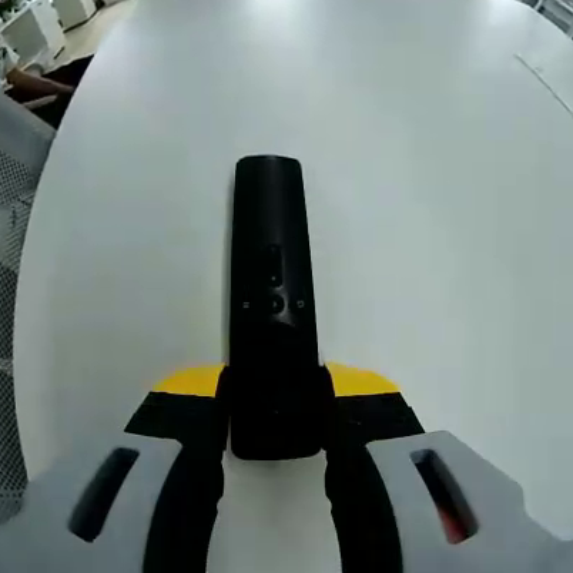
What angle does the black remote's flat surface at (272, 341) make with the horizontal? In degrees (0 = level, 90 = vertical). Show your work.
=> Normal (right, down, forward): [0.01, -0.29, -0.96]
Up: [-0.03, -0.30, -0.95]
Result: 2°
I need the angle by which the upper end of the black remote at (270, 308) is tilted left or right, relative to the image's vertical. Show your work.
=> Ends: upper (269, 156); lower (272, 459)
Result: left by 1°
